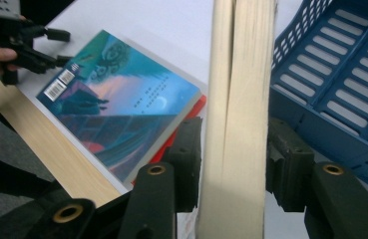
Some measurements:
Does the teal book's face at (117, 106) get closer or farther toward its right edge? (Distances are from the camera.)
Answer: Closer
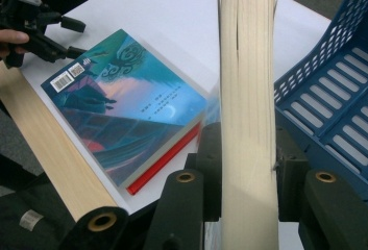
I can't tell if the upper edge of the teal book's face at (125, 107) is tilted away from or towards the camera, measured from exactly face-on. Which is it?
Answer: Away from the camera
